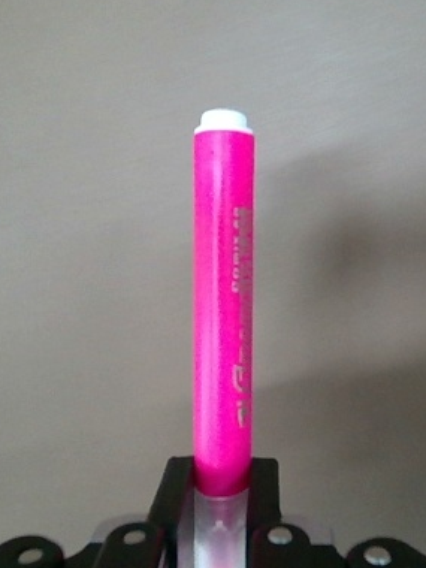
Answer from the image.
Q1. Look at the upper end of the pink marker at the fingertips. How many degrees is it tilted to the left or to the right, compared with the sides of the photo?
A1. 0 degrees.

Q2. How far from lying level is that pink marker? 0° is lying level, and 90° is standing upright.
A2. 7 degrees.

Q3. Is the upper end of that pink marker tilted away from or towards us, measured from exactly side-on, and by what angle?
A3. Towards us by 11 degrees.

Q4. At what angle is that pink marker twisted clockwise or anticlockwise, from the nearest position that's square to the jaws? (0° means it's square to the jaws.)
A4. Clockwise by 2 degrees.

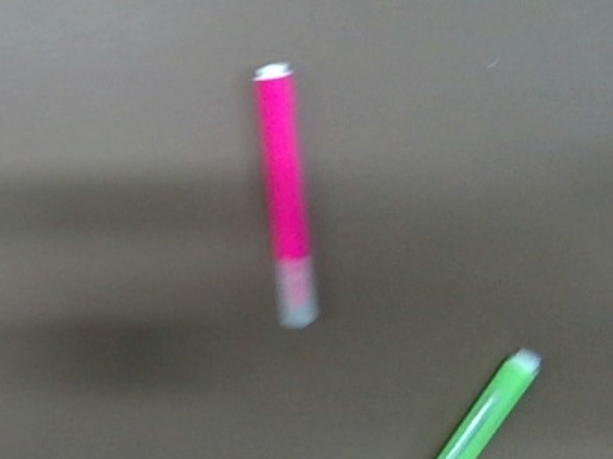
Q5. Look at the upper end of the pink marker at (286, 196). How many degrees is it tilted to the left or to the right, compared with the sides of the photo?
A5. To the left by 6 degrees.

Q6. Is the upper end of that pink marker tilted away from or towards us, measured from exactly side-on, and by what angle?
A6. Towards us by 16 degrees.

